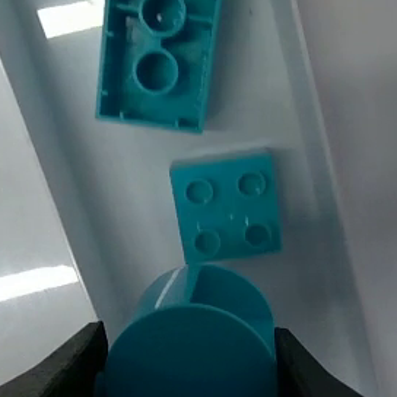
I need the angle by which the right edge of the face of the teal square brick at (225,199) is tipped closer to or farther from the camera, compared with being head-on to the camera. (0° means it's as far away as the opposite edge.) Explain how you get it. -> Normal (right, down, forward): [0.04, 0.17, -0.98]
Result: farther by 5°
